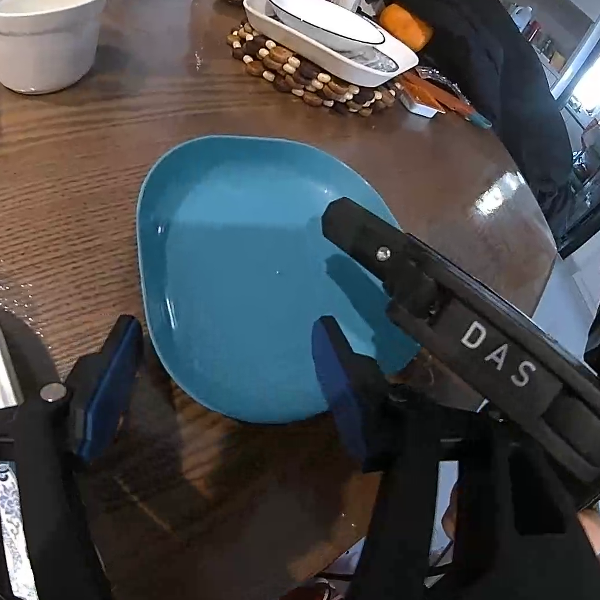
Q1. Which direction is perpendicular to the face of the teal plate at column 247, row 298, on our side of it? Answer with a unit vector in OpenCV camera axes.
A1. (0.41, -0.38, -0.83)

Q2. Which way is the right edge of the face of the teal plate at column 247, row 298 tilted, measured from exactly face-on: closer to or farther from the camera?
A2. Farther

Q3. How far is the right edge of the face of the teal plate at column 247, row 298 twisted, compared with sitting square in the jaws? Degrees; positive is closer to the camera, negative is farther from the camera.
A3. -14

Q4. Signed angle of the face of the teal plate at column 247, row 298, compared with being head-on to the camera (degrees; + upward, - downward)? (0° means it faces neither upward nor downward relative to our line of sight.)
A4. 24

